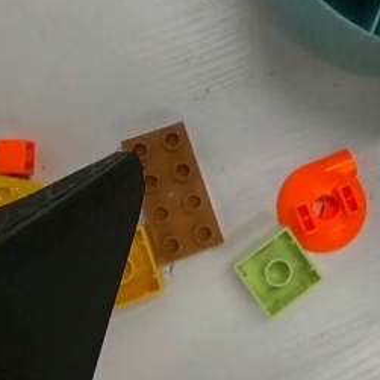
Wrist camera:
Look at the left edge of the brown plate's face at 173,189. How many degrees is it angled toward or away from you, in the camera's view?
5 deg away
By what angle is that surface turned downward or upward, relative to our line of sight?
1 deg down
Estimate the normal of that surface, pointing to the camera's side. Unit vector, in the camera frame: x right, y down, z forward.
[-0.06, 0.01, -1.00]
